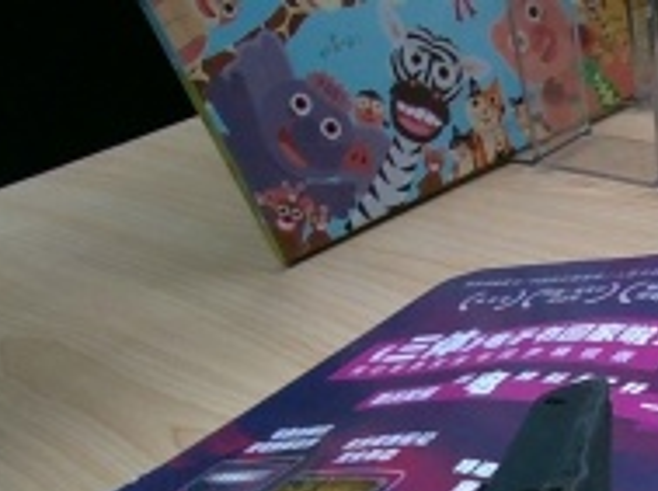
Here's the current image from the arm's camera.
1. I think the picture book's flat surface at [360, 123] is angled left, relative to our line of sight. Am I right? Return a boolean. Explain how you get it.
Normal (right, down, forward): [0.49, 0.20, -0.85]
Result: False
